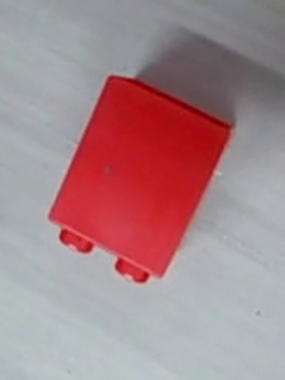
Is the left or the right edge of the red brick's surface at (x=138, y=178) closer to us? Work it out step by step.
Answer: Normal (right, down, forward): x=-0.18, y=0.12, z=-0.98
Result: Right
